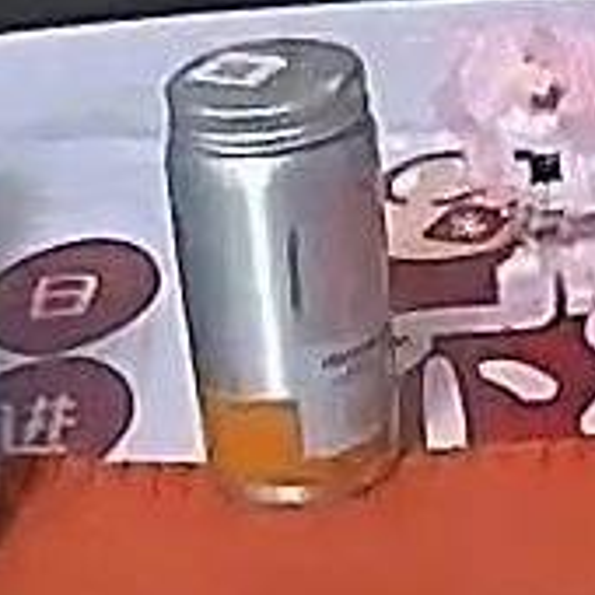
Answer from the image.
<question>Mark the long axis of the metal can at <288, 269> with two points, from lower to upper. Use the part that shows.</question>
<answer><327, 500> and <252, 39></answer>
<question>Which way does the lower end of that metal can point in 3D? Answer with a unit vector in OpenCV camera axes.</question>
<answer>(0.16, 0.90, 0.41)</answer>
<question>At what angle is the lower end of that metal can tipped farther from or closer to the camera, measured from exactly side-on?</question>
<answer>23° farther from the camera.</answer>
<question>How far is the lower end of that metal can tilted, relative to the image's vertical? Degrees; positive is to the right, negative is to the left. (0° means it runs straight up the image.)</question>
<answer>9</answer>
